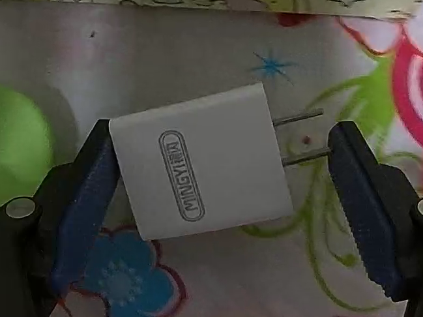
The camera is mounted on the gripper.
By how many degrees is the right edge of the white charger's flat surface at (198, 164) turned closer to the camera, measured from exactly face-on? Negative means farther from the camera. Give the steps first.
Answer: Normal (right, down, forward): x=-0.08, y=0.11, z=-0.99
Result: 6
